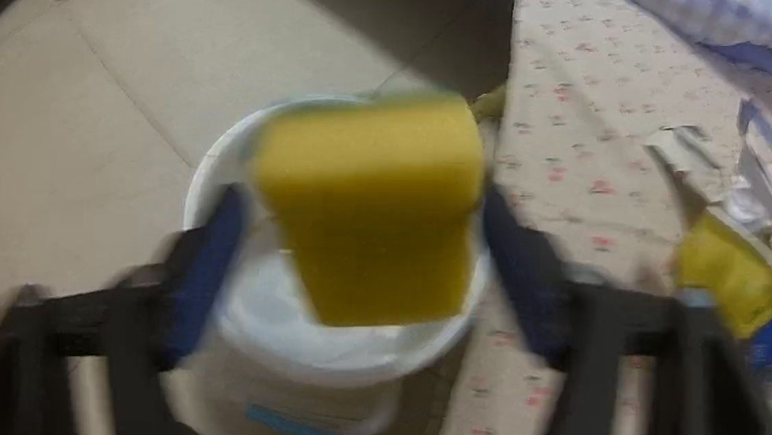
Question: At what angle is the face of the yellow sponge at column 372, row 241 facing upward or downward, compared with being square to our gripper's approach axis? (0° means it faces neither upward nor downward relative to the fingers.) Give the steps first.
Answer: Normal (right, down, forward): [0.03, 0.74, -0.67]
Fingers: [-0.06, -0.55, 0.84]
Result: Down by 14°

